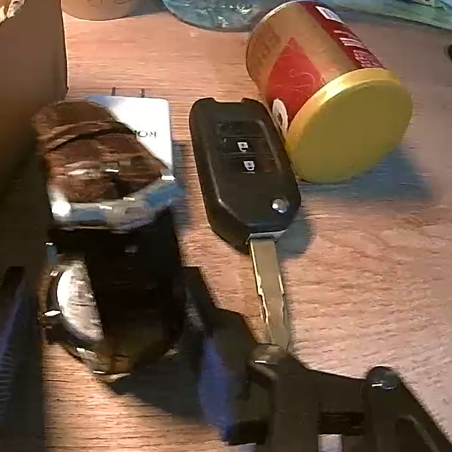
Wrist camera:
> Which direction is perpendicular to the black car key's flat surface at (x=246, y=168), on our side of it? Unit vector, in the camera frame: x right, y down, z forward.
[0.19, -0.51, -0.84]
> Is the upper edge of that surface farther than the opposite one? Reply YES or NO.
YES
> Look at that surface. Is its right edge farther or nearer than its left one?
farther
